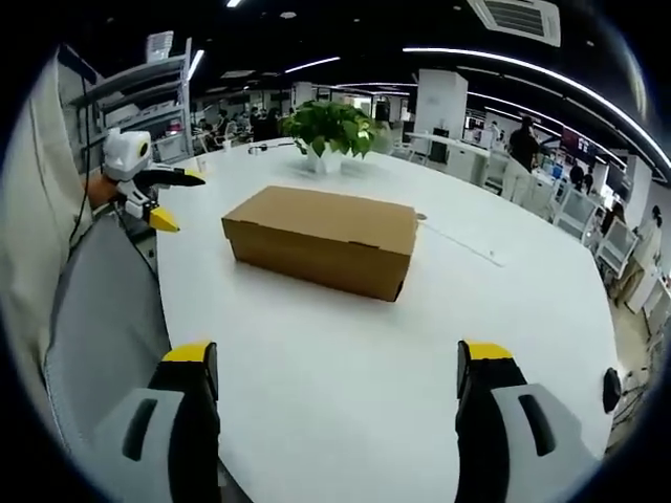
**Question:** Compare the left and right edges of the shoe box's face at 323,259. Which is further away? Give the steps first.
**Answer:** Normal (right, down, forward): x=-0.32, y=0.59, z=-0.74
Result: Left.

